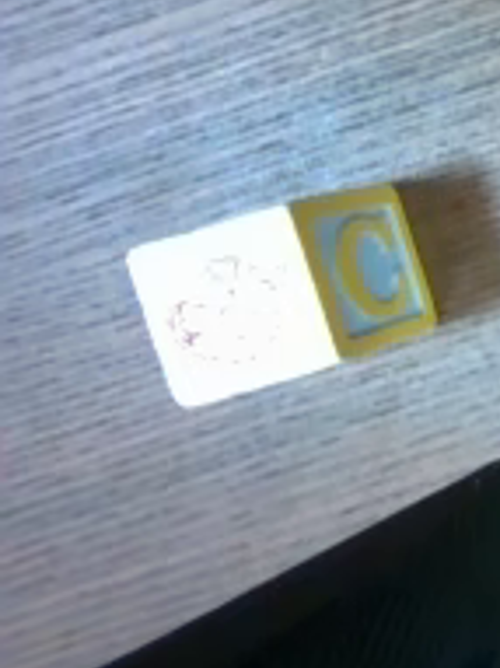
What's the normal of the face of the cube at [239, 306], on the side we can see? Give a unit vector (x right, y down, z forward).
(-0.60, 0.23, -0.77)
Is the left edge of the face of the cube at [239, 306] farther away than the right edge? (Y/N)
Y
